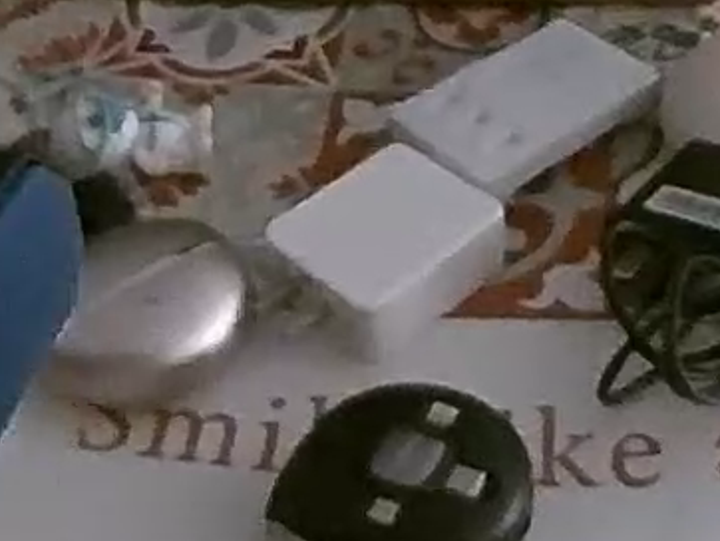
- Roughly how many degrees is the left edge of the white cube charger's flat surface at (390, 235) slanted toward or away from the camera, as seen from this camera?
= Away by 7 degrees
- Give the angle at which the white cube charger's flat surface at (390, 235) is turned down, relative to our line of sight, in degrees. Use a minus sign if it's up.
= -46
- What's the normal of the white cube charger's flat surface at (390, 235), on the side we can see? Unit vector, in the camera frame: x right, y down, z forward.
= (-0.10, -0.69, -0.72)
